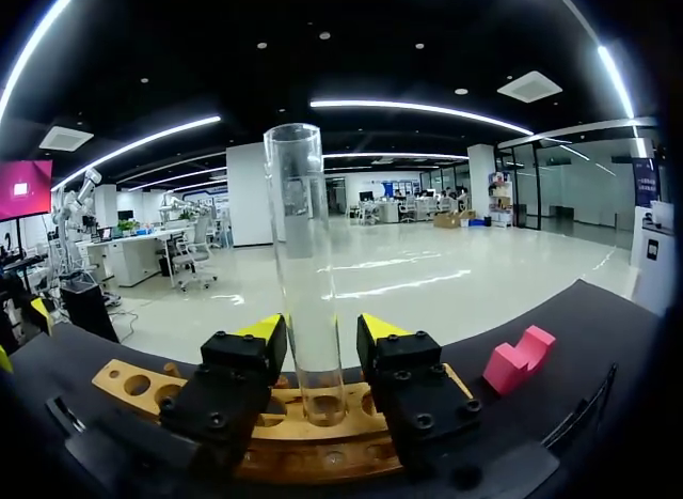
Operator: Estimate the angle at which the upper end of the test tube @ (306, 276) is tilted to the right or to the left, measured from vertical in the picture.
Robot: Left by 7°
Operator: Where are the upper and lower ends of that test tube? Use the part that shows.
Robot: (292, 123) and (327, 425)
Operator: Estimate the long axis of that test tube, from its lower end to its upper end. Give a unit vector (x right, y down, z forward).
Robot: [-0.10, -0.99, -0.07]
